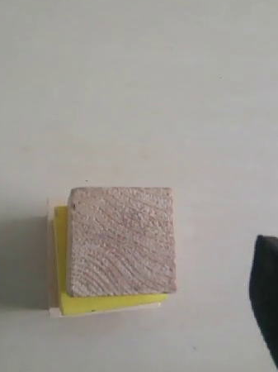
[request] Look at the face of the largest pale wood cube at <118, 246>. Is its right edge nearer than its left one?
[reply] no
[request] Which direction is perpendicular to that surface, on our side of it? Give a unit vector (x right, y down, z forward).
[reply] (0.22, -0.20, -0.95)
